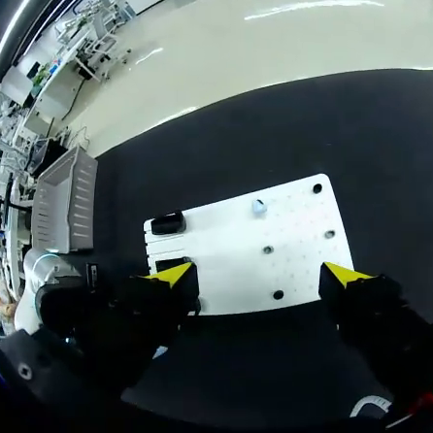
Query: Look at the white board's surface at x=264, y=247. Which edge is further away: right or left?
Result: the left edge
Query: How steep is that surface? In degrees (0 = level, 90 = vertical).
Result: 1 deg
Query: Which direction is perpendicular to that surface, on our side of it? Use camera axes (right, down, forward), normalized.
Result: (-0.40, -0.14, -0.91)
